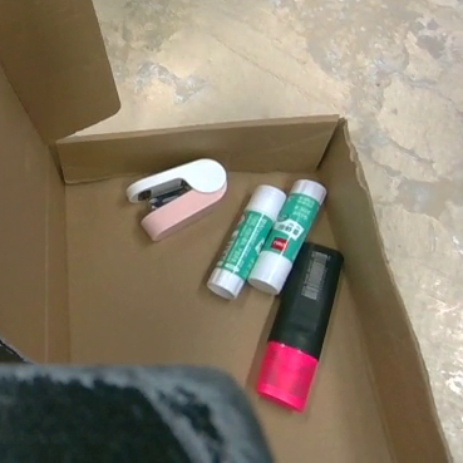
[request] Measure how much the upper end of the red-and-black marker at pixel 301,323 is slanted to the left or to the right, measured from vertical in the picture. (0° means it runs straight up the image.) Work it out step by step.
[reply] Ends: upper 321,245; lower 279,403
Result: 15 degrees right
